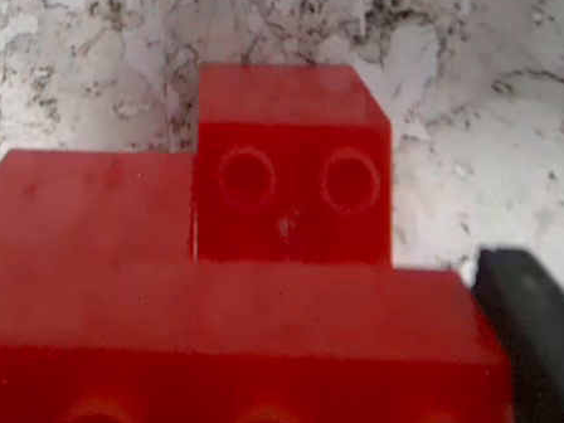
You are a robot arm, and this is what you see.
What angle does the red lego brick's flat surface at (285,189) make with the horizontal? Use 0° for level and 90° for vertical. 11°
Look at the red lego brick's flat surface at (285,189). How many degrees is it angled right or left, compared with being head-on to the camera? 11° right
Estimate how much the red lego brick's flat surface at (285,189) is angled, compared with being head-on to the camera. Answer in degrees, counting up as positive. -10
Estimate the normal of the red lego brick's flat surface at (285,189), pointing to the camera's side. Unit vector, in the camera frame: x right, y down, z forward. [0.19, 0.19, -0.96]
